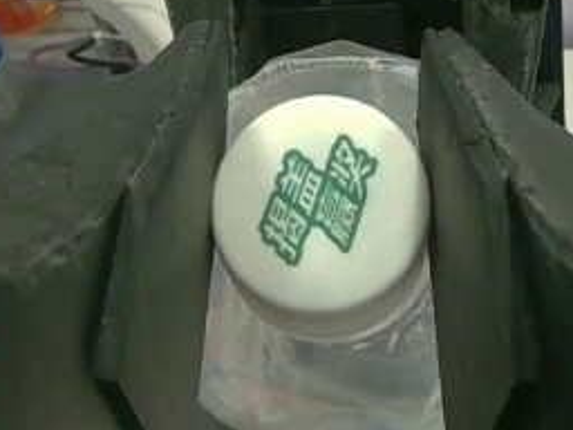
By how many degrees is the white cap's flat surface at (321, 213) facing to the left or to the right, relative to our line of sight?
left by 5°
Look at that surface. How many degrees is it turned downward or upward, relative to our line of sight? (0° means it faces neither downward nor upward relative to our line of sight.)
up by 10°
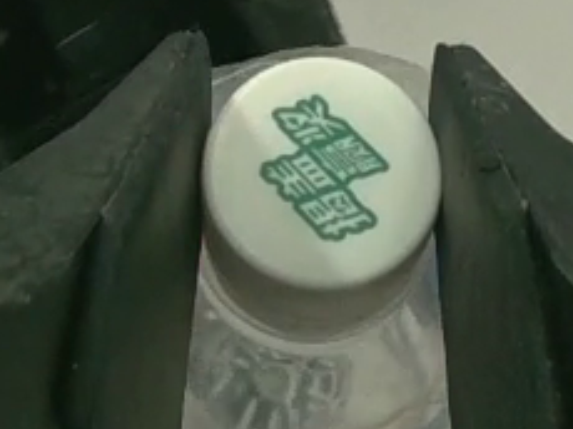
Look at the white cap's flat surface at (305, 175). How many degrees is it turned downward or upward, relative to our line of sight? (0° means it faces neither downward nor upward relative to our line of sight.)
up by 19°
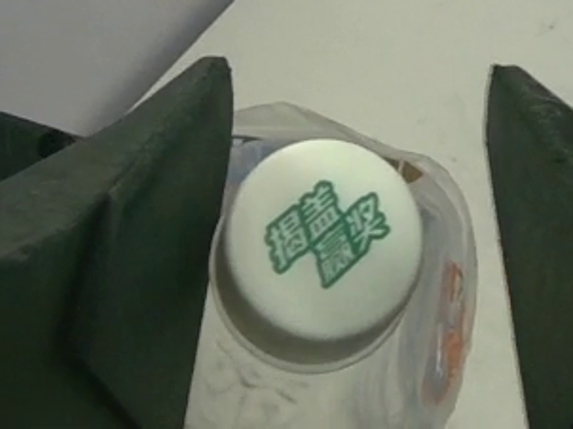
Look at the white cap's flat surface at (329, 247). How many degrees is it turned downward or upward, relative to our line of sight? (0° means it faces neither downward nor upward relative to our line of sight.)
up by 3°
